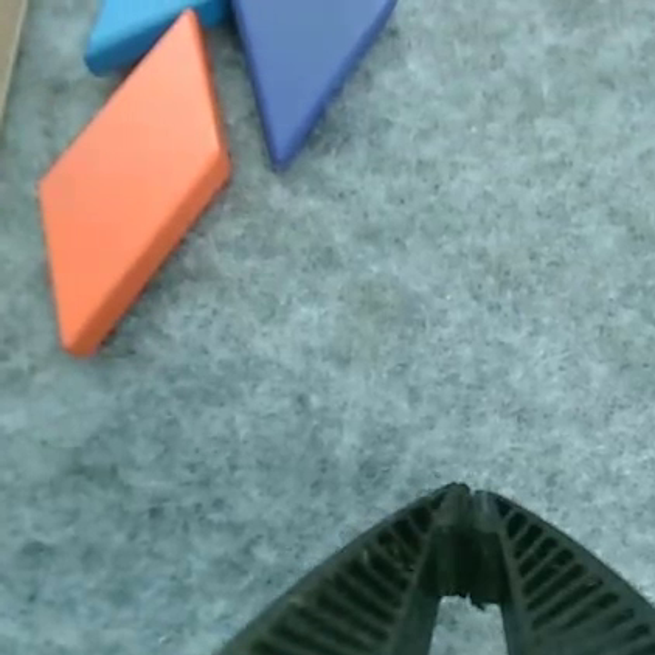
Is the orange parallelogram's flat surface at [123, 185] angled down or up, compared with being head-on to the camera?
Up.
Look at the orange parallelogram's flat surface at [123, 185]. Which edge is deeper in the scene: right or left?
Left.
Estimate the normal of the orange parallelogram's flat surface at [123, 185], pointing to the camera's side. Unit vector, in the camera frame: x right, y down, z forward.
(-0.18, -0.26, -0.95)
